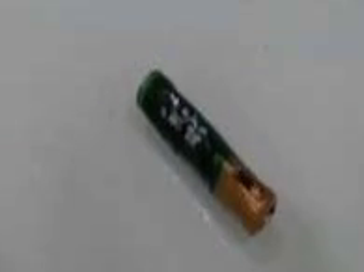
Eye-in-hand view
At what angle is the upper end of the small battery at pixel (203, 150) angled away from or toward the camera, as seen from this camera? 19 degrees away from the camera.
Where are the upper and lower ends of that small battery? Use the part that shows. (142, 82) and (267, 220)
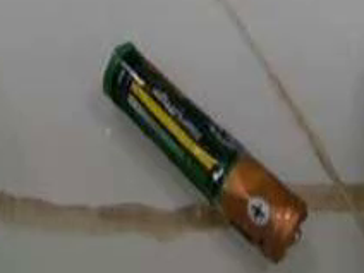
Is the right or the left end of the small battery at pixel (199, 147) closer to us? The right end.
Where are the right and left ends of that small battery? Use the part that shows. (296, 241) and (109, 60)
